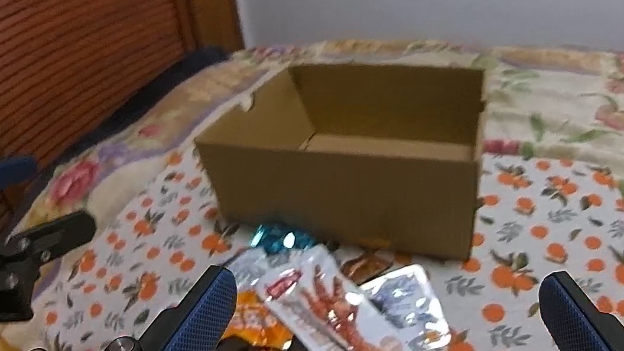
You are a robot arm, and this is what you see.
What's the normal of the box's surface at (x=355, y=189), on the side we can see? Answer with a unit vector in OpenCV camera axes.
(-0.39, 0.61, -0.69)
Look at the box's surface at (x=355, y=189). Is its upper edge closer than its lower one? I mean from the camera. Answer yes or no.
yes
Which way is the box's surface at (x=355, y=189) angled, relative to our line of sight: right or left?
left
